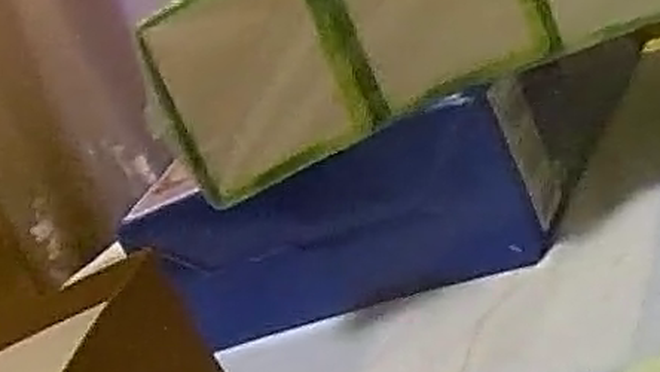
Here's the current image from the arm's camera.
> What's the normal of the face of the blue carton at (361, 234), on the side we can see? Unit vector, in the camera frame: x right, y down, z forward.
x=-0.37, y=0.51, z=-0.78
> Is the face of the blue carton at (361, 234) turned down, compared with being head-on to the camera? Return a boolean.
True
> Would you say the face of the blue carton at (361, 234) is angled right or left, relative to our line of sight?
Left
